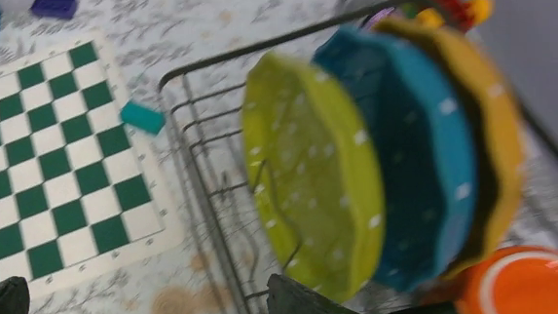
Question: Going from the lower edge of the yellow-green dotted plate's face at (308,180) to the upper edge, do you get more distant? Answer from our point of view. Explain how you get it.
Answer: Normal (right, down, forward): x=-0.92, y=0.22, z=-0.33
Result: no

